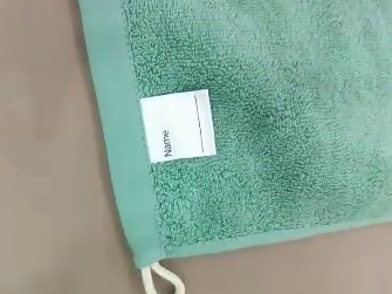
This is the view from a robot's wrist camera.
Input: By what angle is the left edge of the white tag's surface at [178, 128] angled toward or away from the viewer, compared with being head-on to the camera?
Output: 9° toward the viewer
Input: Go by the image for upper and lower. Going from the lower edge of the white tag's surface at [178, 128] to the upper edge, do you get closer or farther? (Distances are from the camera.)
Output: Closer
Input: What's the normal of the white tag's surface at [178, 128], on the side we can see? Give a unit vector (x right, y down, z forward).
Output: (0.19, 0.28, -0.94)
